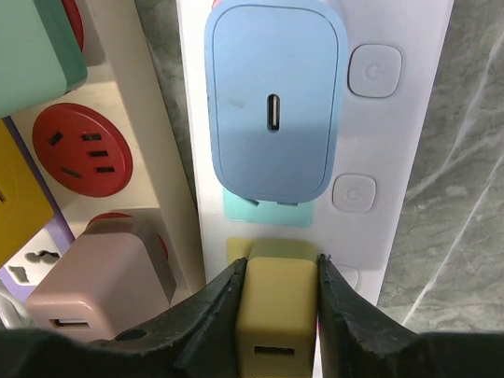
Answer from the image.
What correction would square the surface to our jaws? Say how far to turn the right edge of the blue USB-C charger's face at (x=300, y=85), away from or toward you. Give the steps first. Normal (right, down, forward): (-0.19, 0.46, -0.87)
Line between the fingertips: (0.99, -0.01, -0.13)
Result: turn it away from me by 5°
